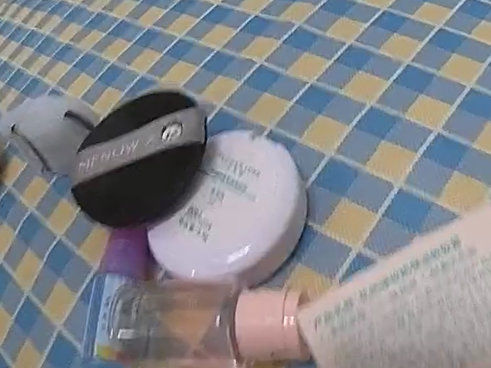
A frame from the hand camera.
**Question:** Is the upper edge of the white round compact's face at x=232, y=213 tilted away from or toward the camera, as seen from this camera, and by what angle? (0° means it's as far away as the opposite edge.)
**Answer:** 28 degrees away.

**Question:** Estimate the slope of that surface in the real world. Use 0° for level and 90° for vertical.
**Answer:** 5 degrees.

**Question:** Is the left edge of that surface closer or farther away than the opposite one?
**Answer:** Farther away.

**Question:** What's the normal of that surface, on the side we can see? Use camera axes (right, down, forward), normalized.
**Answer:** (-0.27, -0.50, -0.82)

